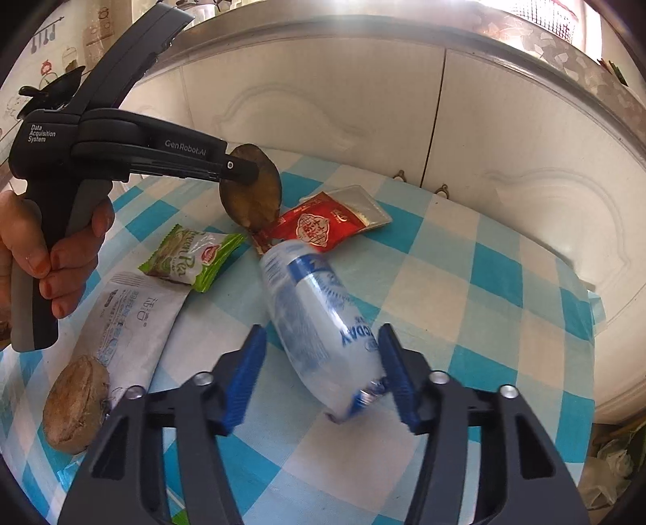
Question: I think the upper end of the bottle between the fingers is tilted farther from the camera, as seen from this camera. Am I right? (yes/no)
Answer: Yes.

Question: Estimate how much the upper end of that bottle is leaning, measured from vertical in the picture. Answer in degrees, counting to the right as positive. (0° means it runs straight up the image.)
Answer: -27

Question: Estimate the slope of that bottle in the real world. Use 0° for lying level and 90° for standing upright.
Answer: 7°.

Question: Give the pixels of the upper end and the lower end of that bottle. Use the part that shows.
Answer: column 280, row 243 and column 365, row 409

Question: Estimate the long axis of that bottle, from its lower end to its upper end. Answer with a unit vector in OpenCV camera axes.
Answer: (-0.43, -0.75, 0.49)

